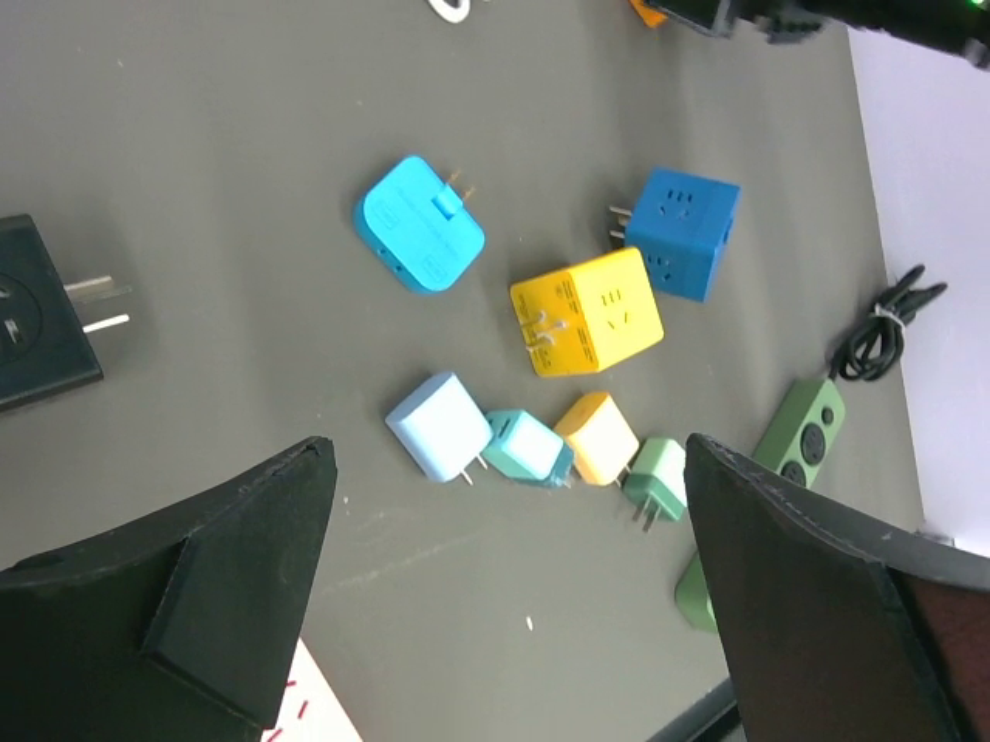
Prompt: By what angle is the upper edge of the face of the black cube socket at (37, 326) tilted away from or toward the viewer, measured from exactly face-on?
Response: 8° away from the viewer

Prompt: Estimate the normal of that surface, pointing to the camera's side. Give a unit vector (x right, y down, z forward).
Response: (0.58, -0.08, -0.81)

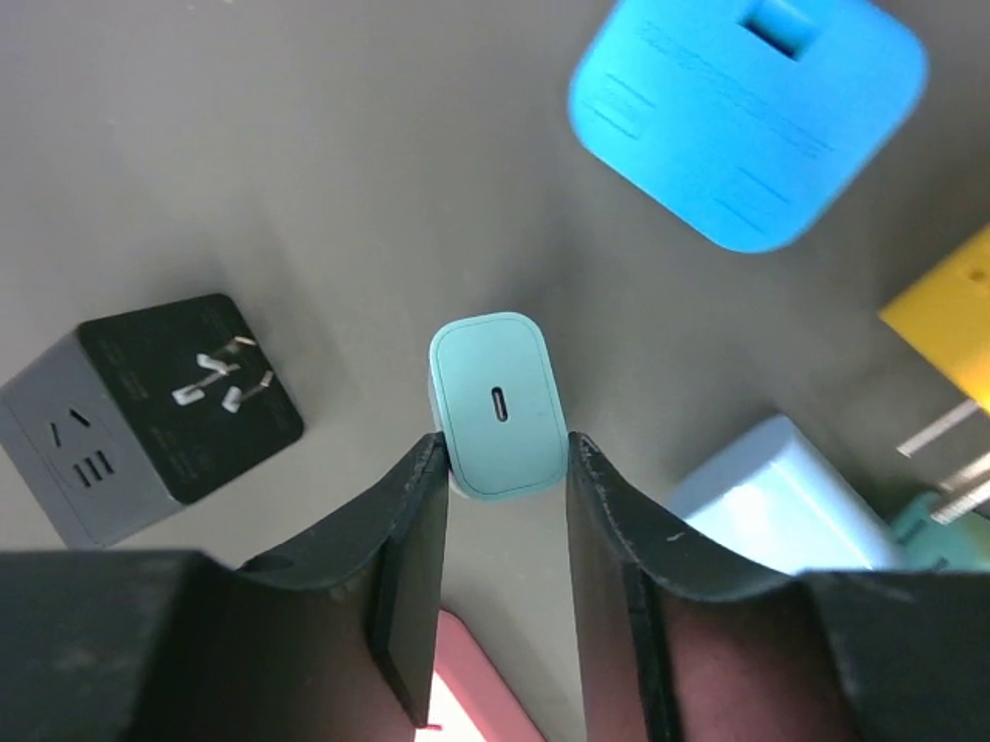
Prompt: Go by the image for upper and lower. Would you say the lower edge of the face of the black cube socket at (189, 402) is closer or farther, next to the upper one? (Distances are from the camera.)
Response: closer

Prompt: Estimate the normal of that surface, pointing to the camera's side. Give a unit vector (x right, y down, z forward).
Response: (0.80, -0.36, -0.48)

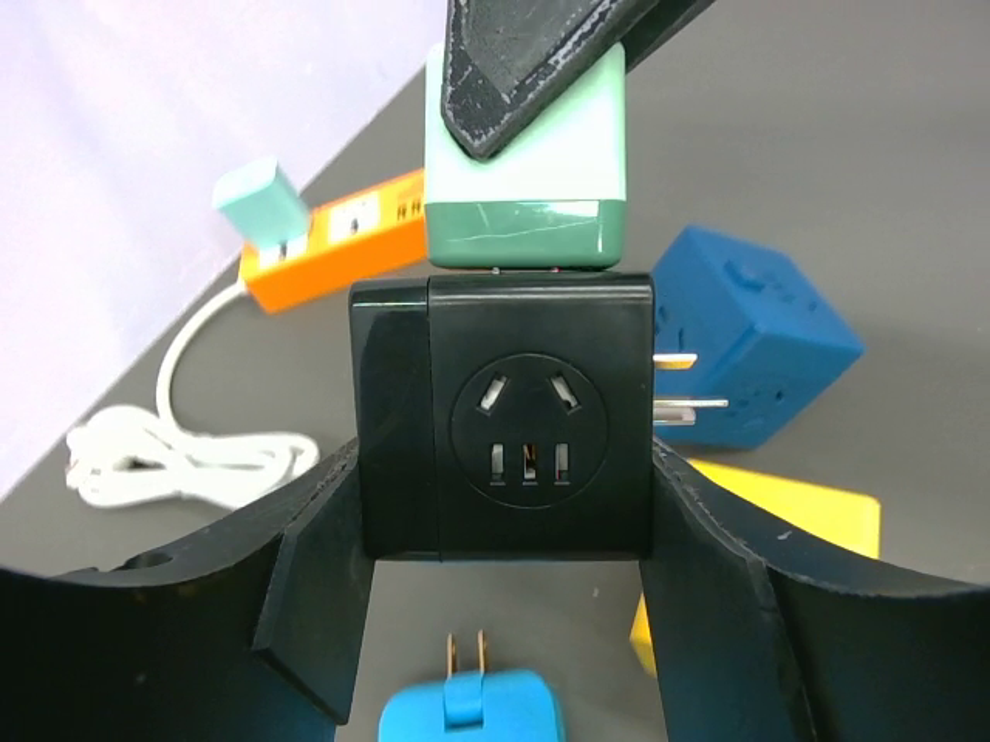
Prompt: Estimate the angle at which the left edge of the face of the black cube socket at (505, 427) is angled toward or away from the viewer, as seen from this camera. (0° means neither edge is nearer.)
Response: 2° away from the viewer

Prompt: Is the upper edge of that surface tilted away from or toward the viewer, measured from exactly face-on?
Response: toward the viewer

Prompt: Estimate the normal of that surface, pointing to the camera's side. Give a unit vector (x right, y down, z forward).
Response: (-0.05, 0.12, -0.99)

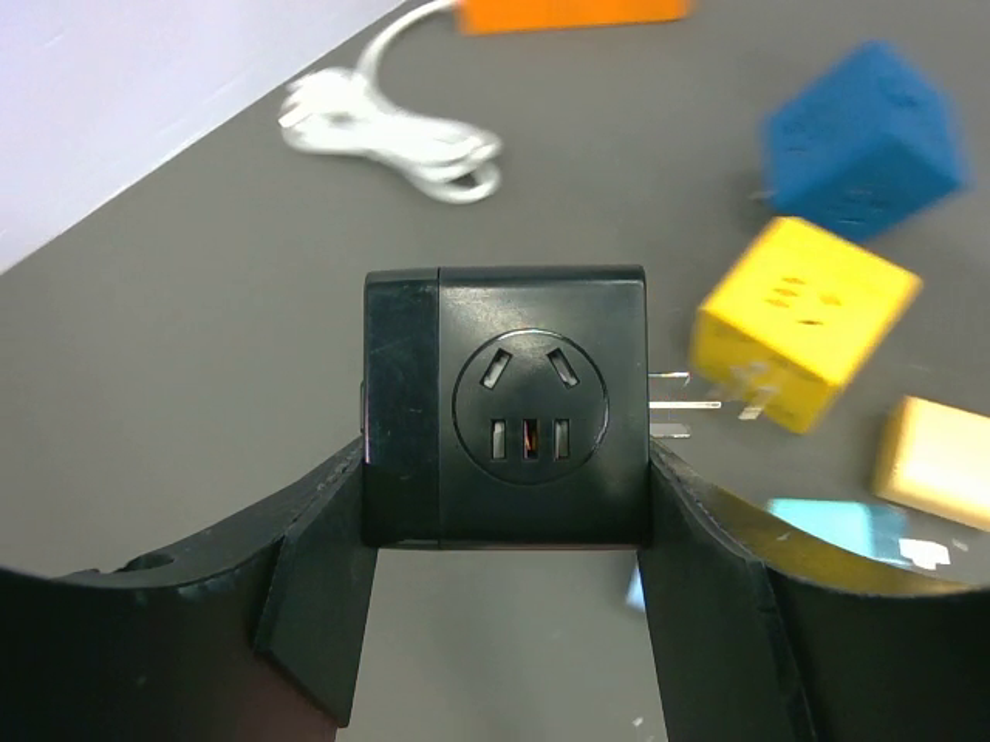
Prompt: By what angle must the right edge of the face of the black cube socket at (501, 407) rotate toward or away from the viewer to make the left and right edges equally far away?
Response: turn it 3° away from the viewer

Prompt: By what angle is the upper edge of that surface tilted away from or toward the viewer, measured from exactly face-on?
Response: 0°

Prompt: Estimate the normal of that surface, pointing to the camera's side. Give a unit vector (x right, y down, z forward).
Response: (-0.06, -0.06, -1.00)

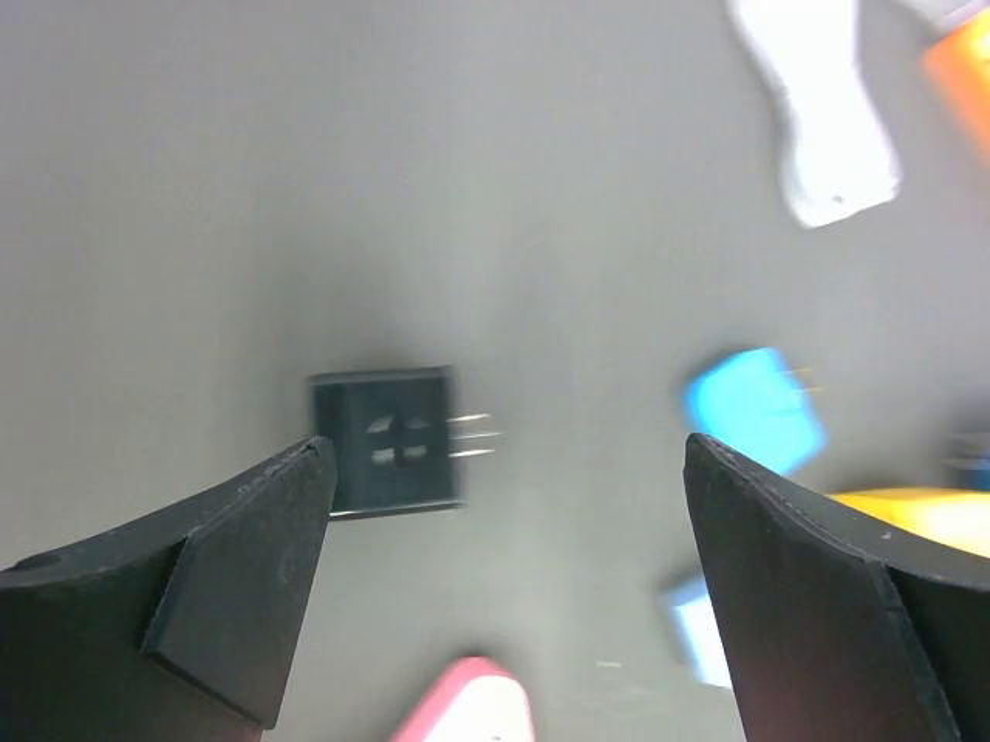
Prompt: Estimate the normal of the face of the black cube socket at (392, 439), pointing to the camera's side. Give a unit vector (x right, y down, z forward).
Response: (0.21, -0.15, -0.97)

